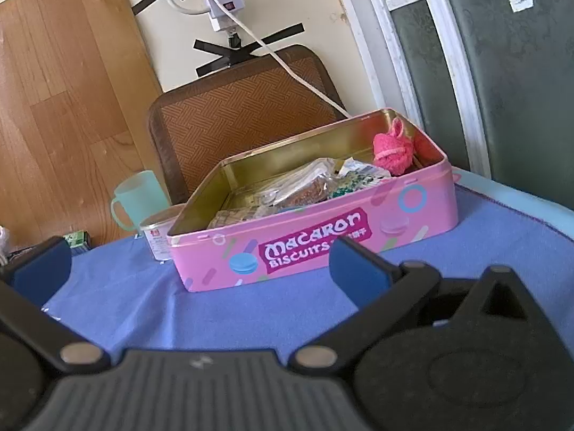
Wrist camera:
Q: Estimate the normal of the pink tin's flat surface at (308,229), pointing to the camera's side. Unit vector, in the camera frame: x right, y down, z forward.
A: [-0.05, 0.44, -0.90]
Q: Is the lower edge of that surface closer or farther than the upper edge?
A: Farther.
